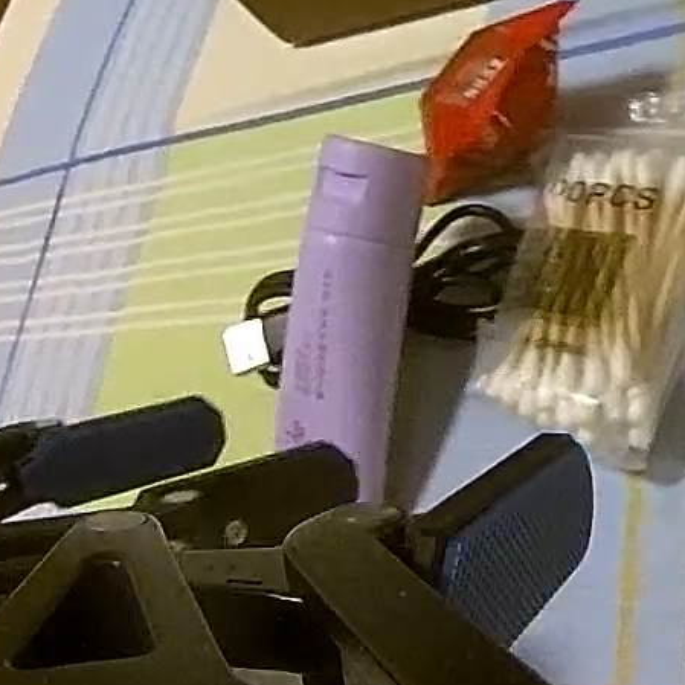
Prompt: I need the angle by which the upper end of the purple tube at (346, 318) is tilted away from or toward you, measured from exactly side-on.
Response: toward me by 8°

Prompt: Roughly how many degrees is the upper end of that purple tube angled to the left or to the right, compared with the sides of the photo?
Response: to the right by 8°

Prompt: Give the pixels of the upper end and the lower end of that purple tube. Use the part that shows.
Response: (375, 143) and (326, 494)

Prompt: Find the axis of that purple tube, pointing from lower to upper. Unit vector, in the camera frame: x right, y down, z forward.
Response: (0.15, -0.98, -0.15)

